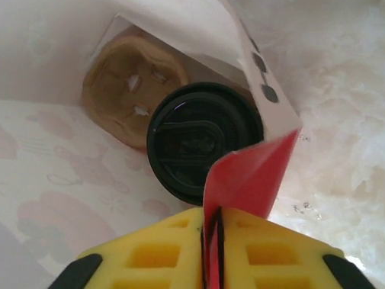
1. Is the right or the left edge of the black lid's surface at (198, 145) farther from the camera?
Left
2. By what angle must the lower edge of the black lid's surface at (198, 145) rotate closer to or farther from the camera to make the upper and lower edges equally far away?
Turn it closer to the camera by 6°
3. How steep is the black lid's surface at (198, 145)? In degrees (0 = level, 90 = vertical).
1°
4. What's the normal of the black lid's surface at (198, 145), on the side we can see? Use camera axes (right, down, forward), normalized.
[-0.35, 0.09, -0.93]
